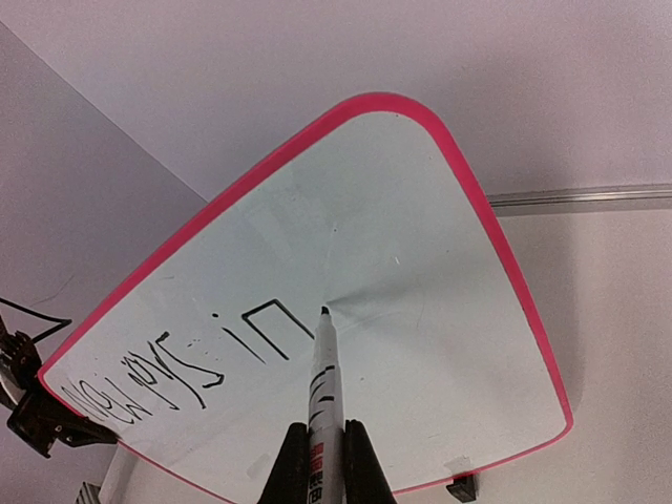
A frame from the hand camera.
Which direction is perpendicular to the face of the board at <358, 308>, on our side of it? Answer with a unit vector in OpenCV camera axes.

(-0.06, 0.54, -0.84)

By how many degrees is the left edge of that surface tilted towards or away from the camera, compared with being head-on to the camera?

1° away

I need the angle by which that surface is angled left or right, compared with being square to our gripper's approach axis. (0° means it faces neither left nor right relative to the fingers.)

5° left

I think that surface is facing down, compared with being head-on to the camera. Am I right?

yes

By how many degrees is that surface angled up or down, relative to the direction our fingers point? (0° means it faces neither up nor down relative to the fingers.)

7° down

